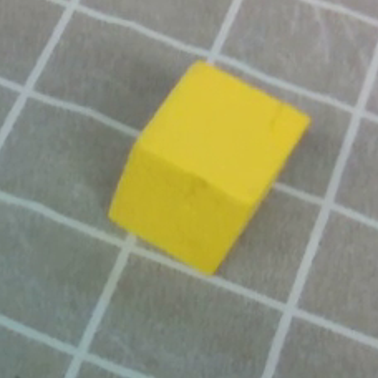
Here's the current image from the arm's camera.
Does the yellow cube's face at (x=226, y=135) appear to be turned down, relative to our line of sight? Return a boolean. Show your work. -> Normal (right, down, forward): (0.26, -0.56, -0.78)
Result: False
